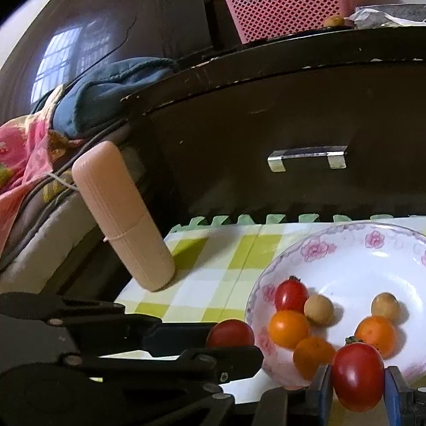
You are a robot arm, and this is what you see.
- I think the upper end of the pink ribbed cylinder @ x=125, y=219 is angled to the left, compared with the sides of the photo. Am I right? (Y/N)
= Y
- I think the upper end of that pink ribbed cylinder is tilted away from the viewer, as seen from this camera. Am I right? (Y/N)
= N
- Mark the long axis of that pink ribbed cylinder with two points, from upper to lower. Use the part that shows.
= x=90, y=148 and x=165, y=288
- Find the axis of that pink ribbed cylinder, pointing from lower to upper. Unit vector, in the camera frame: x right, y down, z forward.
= (-0.35, -0.82, -0.46)
